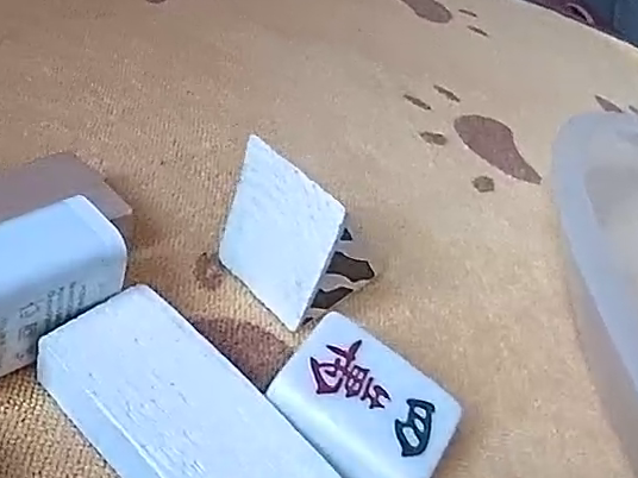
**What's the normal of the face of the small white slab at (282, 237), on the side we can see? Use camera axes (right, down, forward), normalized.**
(-0.61, 0.37, -0.70)

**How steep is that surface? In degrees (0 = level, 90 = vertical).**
88 degrees

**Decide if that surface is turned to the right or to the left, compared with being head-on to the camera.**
To the left

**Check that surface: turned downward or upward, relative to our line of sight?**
Downward

